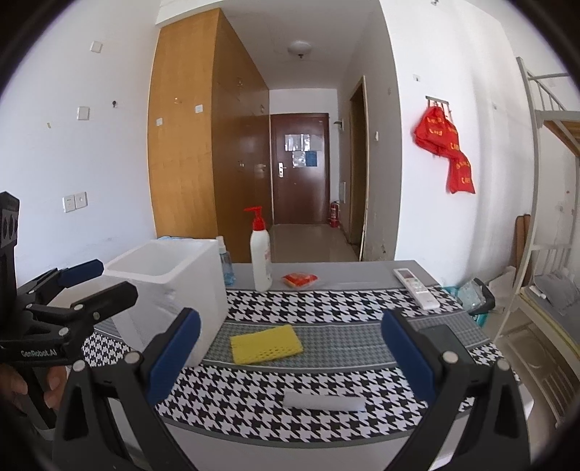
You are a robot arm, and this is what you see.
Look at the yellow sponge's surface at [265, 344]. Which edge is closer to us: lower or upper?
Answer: The lower edge
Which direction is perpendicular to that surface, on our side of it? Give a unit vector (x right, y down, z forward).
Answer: (-0.04, -0.96, -0.28)
